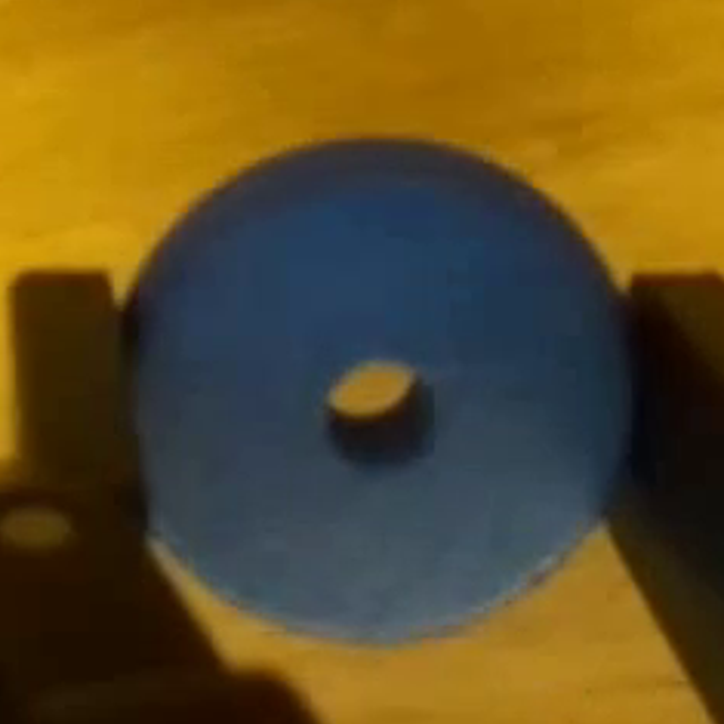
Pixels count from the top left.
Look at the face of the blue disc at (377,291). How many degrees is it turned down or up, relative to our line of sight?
8 degrees down
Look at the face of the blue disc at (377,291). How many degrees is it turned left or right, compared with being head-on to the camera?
8 degrees right
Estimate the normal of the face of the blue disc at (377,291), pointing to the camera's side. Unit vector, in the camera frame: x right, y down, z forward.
(0.13, 0.18, -0.98)
